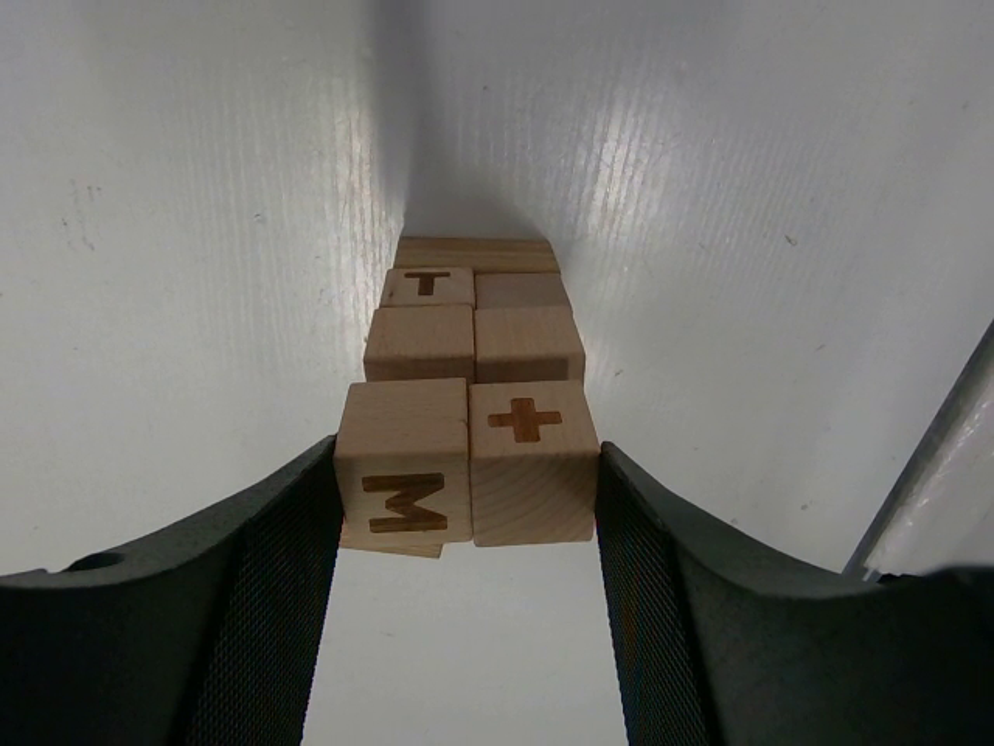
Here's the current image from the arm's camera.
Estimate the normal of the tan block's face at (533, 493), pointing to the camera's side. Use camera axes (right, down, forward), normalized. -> [0.07, 0.53, -0.85]
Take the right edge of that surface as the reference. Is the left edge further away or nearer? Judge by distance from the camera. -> Nearer
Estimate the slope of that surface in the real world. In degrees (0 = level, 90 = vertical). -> 1°
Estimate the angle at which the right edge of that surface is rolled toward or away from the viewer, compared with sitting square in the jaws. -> 5° away from the viewer
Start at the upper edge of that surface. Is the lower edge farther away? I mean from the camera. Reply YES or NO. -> YES
